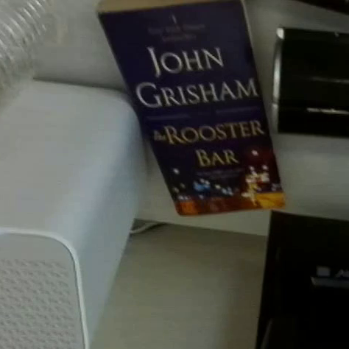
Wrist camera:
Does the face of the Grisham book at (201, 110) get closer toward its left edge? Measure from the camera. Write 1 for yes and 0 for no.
0
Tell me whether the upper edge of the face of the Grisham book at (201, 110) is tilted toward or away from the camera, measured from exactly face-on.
toward the camera
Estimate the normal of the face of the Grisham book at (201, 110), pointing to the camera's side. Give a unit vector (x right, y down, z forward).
[-0.17, 0.61, -0.78]
